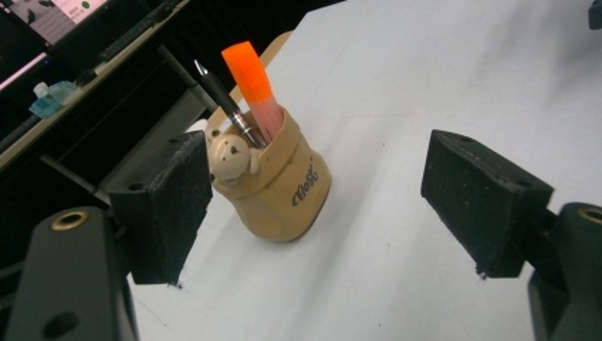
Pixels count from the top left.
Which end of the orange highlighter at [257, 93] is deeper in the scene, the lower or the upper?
lower

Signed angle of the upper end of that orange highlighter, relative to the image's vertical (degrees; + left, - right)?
25

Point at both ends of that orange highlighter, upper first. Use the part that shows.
[235, 44] and [278, 138]

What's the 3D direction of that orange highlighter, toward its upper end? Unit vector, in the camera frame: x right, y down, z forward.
(-0.36, -0.81, -0.47)

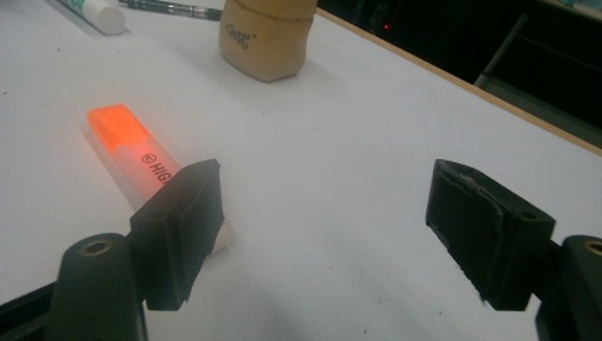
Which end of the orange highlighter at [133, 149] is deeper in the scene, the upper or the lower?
upper

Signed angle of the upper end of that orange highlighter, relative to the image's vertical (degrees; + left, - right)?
37

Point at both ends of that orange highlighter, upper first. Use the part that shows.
[100, 106] and [163, 189]

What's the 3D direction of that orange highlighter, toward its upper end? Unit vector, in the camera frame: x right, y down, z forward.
(-0.68, -0.59, 0.44)

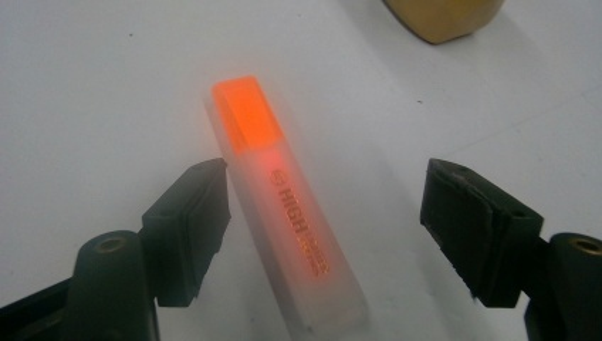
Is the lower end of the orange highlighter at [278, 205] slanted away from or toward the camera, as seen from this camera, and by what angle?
toward by 17 degrees

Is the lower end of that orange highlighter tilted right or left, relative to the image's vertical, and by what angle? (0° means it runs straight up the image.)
right by 22 degrees

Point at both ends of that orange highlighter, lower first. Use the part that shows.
[331, 338] and [228, 79]

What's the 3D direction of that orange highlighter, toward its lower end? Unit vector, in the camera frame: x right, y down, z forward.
(0.38, 0.87, -0.32)

